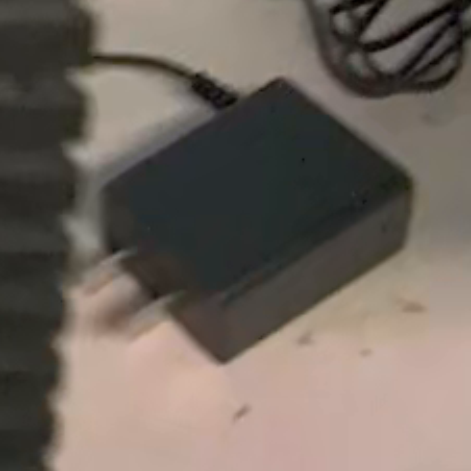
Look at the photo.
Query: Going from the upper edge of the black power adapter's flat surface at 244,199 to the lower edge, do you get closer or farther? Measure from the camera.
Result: closer
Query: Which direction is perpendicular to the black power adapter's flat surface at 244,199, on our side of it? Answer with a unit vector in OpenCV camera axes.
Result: x=0.03, y=-0.54, z=-0.84
